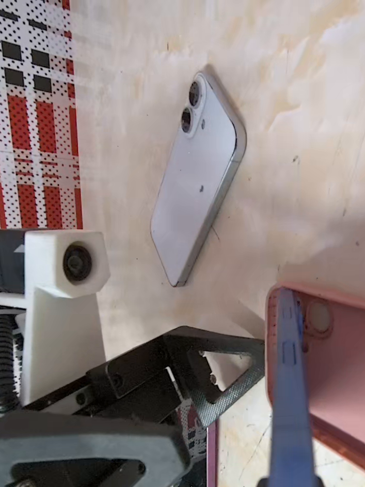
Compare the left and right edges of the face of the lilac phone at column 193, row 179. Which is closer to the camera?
right
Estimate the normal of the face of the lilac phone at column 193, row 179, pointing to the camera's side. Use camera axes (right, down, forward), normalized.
[-0.90, 0.05, -0.43]
